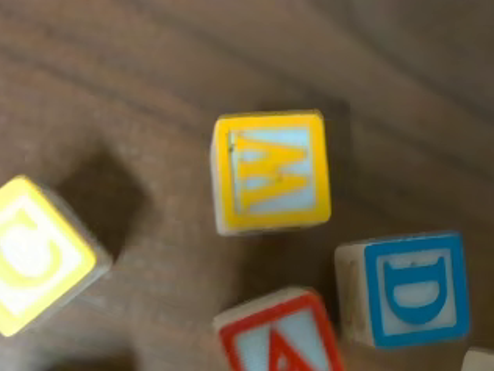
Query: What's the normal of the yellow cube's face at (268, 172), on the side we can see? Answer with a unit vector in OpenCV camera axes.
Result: (0.08, -0.16, -0.98)
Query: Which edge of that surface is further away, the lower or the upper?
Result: Upper
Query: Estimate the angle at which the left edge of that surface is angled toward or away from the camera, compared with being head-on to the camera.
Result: 7° toward
